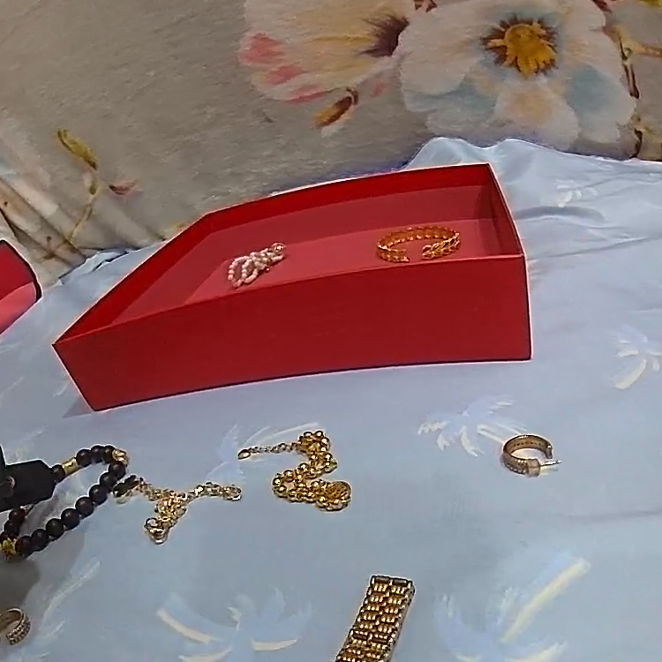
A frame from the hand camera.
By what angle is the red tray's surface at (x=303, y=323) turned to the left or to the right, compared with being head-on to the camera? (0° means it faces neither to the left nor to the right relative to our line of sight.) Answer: 15° left
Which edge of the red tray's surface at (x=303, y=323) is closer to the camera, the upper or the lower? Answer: upper
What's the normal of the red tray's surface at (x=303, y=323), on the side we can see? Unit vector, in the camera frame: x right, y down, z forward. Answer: x=-0.19, y=0.47, z=-0.86
